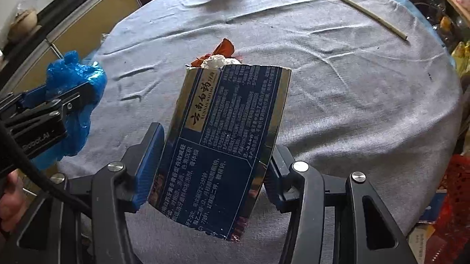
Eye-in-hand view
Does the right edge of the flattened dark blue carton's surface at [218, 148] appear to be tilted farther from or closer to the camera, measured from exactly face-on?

closer

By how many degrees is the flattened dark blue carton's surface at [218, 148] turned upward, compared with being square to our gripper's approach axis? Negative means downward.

36

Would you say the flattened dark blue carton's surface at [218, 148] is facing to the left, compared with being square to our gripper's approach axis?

yes

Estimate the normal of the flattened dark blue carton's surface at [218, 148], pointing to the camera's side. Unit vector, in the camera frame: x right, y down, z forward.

(-0.25, -0.08, -0.96)

